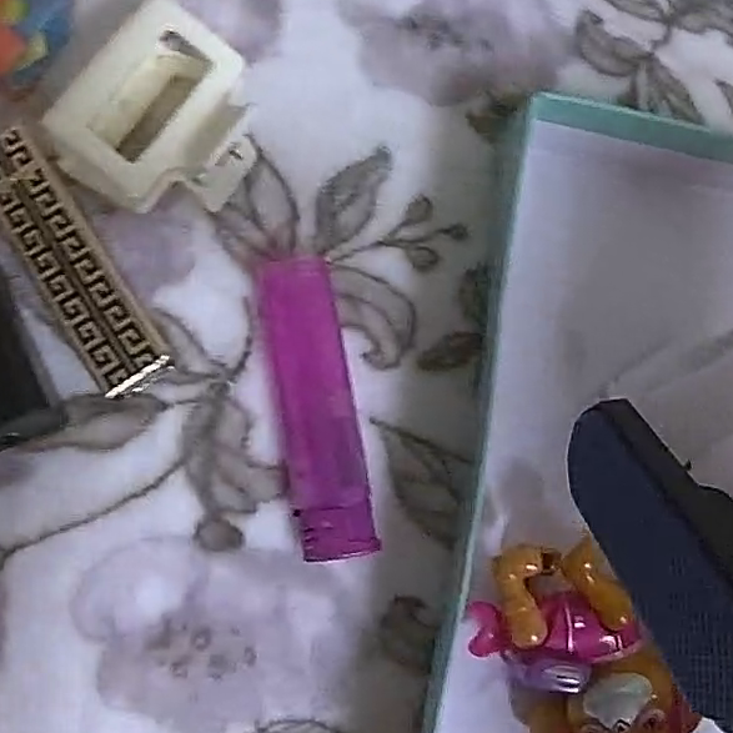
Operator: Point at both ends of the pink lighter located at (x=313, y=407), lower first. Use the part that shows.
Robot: (x=340, y=561) and (x=285, y=252)
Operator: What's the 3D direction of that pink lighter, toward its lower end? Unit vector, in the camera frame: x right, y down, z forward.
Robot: (0.19, 0.98, -0.10)
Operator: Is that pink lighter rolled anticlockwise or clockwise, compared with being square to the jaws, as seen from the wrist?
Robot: anticlockwise
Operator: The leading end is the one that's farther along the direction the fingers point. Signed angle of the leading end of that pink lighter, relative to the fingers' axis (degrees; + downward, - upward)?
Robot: -52
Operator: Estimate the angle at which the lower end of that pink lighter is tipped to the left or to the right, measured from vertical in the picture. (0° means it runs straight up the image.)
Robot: 10° to the right
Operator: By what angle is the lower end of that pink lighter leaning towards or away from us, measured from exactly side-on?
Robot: 4° towards us
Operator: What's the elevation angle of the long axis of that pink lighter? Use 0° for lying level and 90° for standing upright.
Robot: 1°
